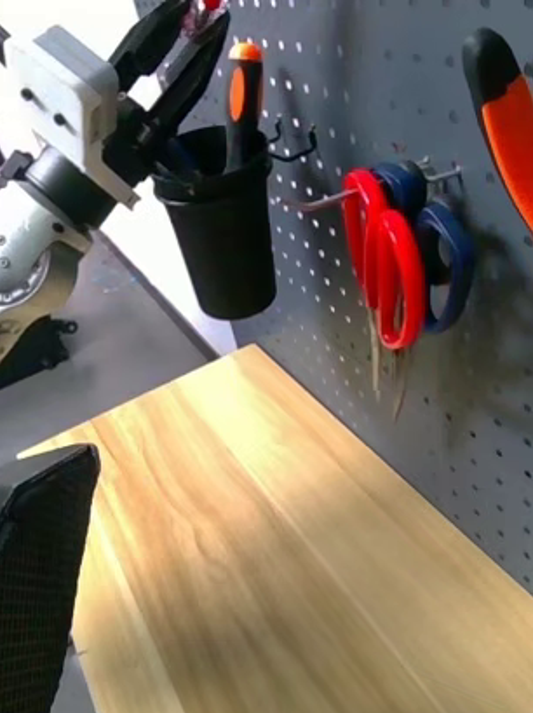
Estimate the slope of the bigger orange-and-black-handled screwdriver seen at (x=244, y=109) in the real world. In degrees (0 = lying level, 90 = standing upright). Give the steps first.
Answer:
Ends: lower (x=240, y=171); upper (x=248, y=42)
Axis, upper to lower (right, down, forward): (-0.08, 0.93, 0.37)
Up: (-0.26, -0.82, -0.51)
Result: 68 degrees.
